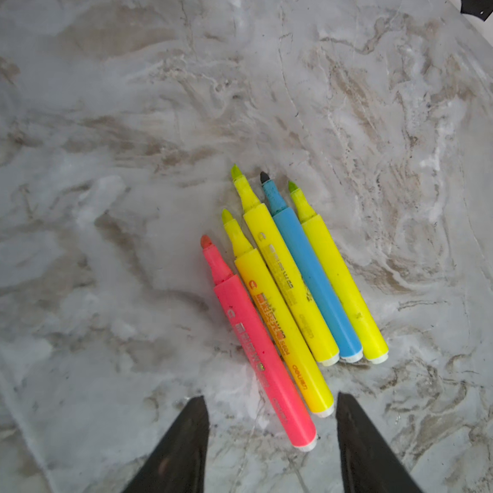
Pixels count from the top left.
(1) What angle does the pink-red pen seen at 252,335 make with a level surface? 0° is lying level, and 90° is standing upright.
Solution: 2°.
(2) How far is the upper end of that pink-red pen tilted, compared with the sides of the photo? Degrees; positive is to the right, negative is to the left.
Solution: -27
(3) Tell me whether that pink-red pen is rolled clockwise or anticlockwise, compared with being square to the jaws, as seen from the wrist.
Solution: Anticlockwise.
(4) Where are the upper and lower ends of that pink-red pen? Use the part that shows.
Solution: 201,236 and 311,450
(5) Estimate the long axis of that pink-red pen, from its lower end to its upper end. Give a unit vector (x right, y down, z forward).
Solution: (-0.48, -0.88, 0.05)
